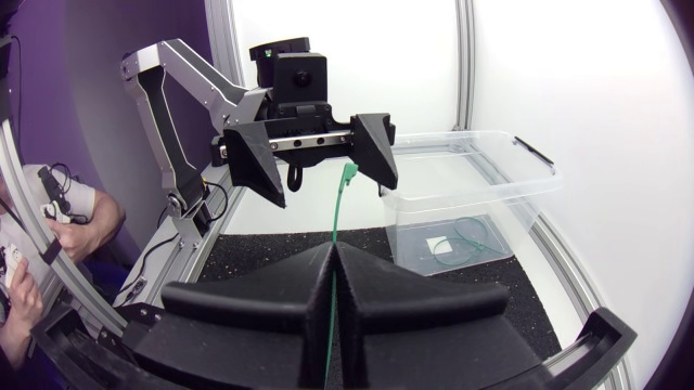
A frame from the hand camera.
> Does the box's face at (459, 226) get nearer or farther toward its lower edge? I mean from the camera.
farther
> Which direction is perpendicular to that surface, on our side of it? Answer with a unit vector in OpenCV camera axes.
x=0.03, y=0.70, z=-0.71
